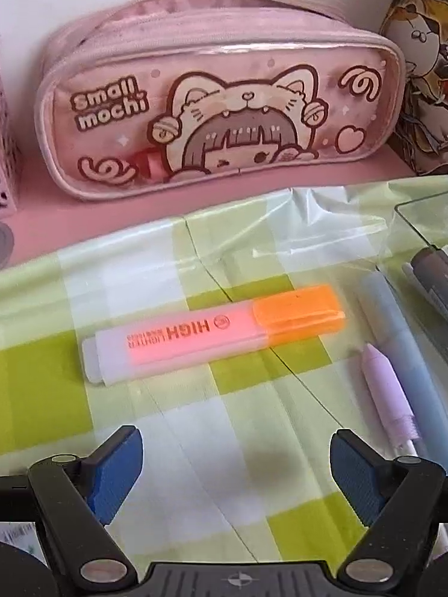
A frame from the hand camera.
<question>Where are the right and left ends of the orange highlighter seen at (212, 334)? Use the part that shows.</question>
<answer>(343, 303) and (82, 365)</answer>
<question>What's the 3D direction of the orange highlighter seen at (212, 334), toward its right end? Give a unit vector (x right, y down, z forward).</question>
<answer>x=0.96, y=-0.21, z=0.20</answer>
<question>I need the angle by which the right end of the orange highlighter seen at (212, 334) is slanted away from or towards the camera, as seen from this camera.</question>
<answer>10 deg away from the camera</answer>
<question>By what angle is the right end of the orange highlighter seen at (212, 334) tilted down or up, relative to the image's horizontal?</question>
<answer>13 deg up</answer>
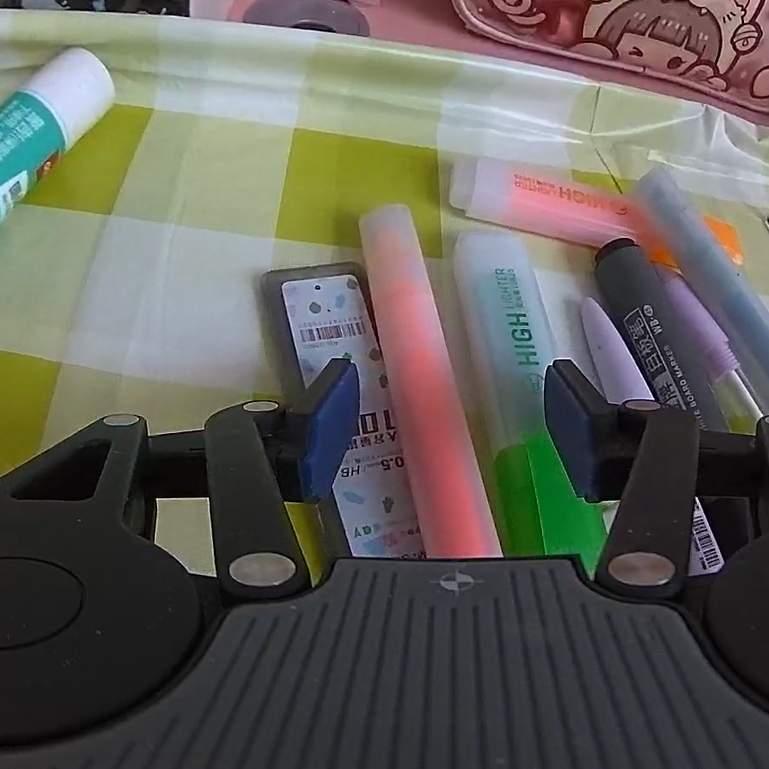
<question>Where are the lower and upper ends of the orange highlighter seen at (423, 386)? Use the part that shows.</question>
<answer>(467, 564) and (383, 206)</answer>
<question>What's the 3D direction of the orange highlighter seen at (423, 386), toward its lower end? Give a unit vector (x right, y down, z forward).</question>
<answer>x=0.17, y=0.87, z=-0.47</answer>
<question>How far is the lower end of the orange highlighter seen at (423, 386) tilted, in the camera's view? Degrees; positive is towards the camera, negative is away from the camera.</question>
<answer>30</answer>
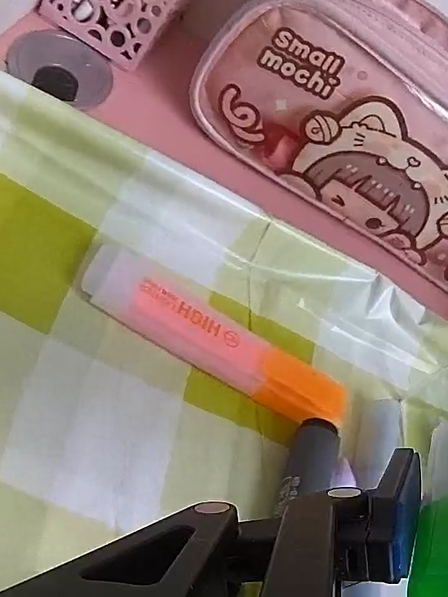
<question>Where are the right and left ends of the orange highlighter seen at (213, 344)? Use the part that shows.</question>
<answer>(341, 423) and (90, 260)</answer>
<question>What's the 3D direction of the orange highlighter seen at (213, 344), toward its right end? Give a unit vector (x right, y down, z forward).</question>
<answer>x=0.82, y=0.55, z=0.15</answer>
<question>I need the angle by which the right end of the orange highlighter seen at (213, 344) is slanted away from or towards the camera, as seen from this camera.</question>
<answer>11 deg away from the camera</answer>
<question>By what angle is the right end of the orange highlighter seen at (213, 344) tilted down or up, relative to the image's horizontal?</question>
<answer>33 deg down</answer>
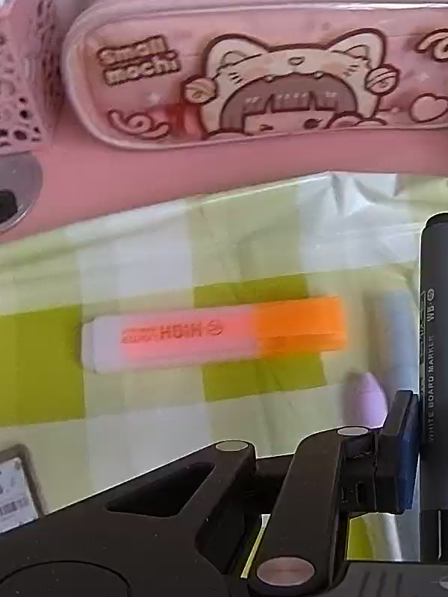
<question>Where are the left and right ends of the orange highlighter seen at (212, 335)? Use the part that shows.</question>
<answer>(80, 350) and (345, 319)</answer>
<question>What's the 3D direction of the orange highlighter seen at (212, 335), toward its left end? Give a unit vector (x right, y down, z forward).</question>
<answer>x=-0.99, y=0.11, z=0.05</answer>
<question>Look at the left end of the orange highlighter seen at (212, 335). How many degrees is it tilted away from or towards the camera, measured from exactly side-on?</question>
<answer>5 deg away from the camera</answer>
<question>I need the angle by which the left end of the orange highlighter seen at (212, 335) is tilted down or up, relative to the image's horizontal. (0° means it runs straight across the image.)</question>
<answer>7 deg down</answer>
